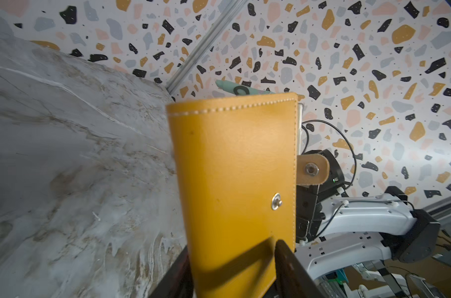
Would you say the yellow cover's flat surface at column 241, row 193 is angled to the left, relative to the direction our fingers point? no
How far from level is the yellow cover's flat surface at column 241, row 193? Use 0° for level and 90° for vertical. 51 degrees
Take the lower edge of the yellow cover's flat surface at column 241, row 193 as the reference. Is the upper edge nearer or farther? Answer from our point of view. nearer
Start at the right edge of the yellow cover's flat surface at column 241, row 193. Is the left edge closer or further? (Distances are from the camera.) closer
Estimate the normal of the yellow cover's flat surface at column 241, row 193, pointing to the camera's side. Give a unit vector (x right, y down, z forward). x=0.58, y=0.13, z=-0.80
